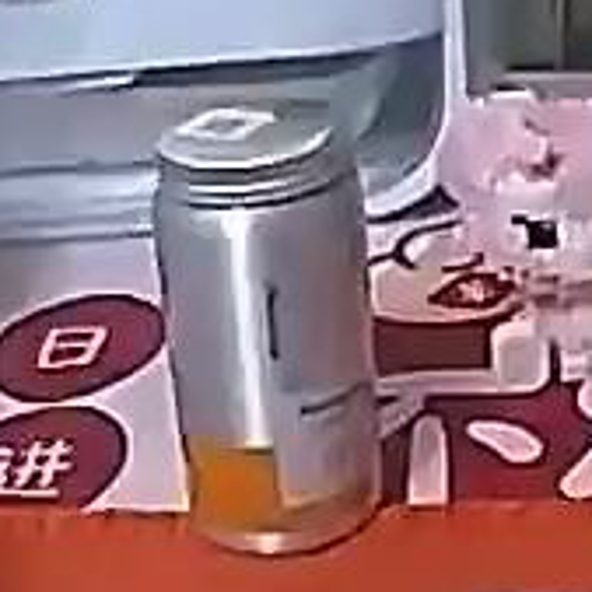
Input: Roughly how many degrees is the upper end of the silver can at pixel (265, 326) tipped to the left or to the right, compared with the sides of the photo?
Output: 5° left.
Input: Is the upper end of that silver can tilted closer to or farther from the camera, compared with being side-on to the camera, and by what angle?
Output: 24° closer.
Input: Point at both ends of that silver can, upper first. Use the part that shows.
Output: (248, 101) and (284, 553)
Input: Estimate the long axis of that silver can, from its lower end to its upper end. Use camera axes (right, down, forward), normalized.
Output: x=-0.08, y=-0.92, z=-0.38
